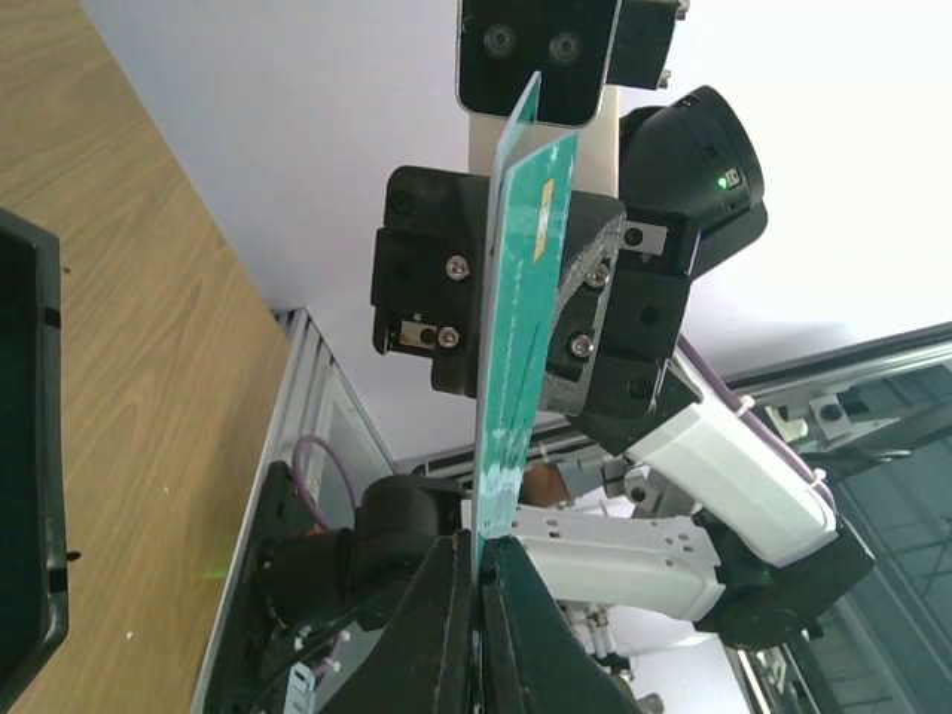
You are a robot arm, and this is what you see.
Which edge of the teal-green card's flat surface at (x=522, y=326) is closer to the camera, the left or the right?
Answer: Left.
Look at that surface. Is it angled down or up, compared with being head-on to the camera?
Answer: Down.
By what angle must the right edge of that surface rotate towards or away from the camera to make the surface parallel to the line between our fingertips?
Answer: Turn it towards the camera by 57 degrees.
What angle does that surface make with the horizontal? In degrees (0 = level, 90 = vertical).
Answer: 37 degrees.
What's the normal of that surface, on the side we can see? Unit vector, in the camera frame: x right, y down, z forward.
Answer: (0.84, 0.23, -0.50)
